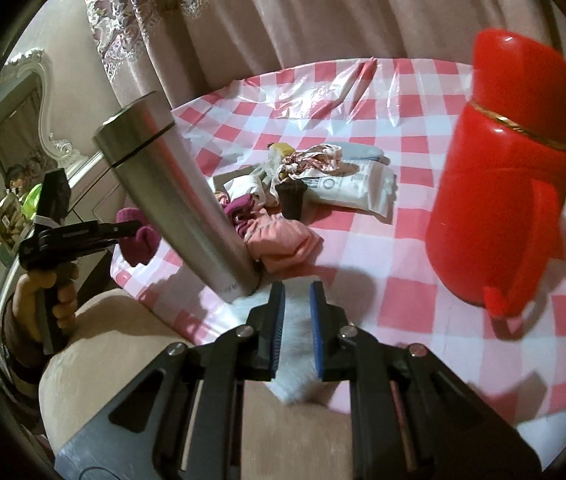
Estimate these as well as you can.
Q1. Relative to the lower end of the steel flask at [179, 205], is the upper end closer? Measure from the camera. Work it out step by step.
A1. Ends: upper [125, 106]; lower [248, 296]
Axis, lower to upper (right, down, forward): (-0.27, -0.65, -0.71)
Result: yep

